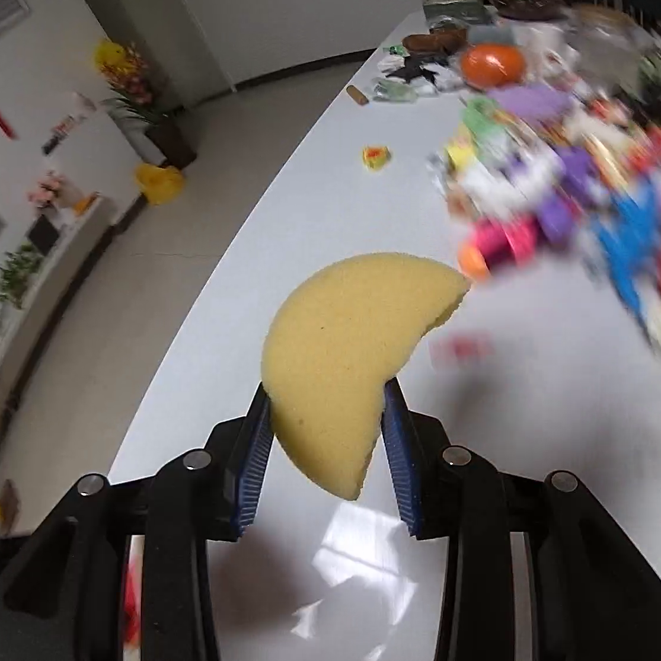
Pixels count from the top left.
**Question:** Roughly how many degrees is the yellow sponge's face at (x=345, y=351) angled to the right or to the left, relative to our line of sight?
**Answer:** 0 deg.

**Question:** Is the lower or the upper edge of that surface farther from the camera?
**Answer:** Upper.

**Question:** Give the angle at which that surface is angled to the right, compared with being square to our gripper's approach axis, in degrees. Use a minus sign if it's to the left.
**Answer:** -4

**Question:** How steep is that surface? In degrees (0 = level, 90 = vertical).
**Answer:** 21 deg.

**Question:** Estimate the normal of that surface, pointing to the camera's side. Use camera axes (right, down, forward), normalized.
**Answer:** [-0.04, -0.35, -0.94]

